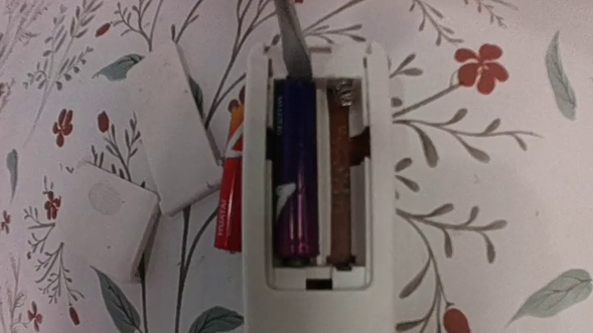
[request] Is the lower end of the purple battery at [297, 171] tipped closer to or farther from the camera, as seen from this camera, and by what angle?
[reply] 11° closer
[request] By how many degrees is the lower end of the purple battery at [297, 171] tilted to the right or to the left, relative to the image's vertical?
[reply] 0°
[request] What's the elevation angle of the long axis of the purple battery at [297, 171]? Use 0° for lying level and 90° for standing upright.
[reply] 1°
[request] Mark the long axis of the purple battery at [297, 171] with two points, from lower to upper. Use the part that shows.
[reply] [298, 264] and [297, 78]
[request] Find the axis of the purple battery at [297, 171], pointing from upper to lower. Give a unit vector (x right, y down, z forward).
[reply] (0.00, 0.98, -0.19)
